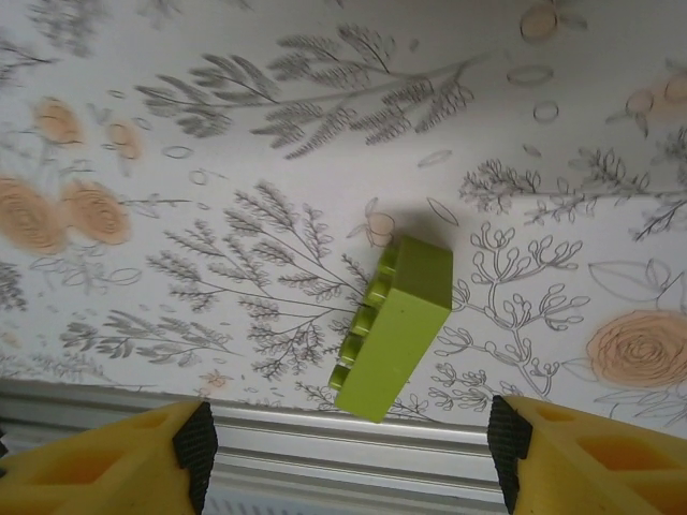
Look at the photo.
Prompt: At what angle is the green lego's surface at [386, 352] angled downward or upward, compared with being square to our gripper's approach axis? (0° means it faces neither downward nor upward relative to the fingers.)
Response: downward by 8°

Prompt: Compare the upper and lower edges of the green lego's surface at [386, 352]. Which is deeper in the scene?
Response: the lower edge

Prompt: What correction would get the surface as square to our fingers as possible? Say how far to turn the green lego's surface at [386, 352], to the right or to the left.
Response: turn it to the right by 13°

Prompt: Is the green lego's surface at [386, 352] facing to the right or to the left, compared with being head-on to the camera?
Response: to the left

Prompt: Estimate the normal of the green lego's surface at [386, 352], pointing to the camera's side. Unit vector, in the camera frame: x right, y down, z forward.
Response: x=-0.23, y=0.53, z=-0.82

